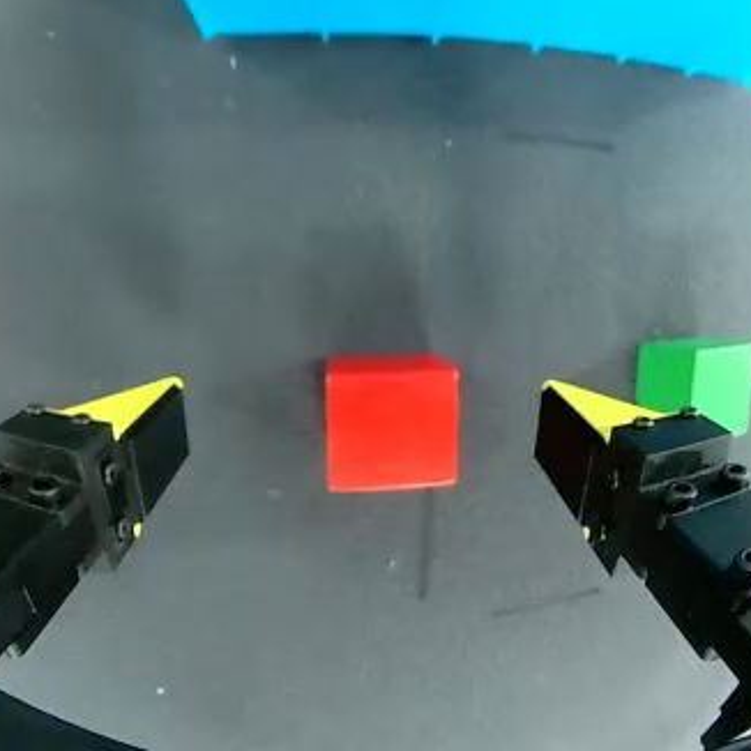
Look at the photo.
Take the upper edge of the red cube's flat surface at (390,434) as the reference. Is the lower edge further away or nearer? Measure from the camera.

further away

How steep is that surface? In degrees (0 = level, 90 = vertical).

2 degrees

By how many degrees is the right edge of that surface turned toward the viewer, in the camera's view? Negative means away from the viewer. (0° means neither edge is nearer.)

-6

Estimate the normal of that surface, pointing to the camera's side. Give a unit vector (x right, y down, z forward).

(0.07, 0.18, -0.98)

